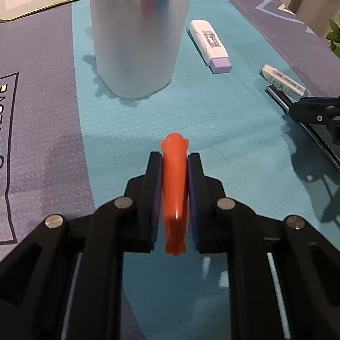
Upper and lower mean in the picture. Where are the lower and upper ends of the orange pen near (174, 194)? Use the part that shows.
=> (175, 255) and (174, 133)
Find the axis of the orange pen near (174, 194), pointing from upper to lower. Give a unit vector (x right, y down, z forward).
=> (0.00, 0.92, -0.38)
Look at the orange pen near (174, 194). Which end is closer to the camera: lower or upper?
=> lower
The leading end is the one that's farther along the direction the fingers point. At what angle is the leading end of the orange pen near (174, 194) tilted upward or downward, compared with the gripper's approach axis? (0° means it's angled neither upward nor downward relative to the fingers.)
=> up by 35 degrees
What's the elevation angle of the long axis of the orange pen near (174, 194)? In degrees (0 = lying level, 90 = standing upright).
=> 0 degrees
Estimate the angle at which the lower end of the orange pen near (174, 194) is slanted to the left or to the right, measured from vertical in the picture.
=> right by 1 degree
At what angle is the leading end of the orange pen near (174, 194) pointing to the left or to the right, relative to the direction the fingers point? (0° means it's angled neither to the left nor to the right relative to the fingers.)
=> left by 1 degree
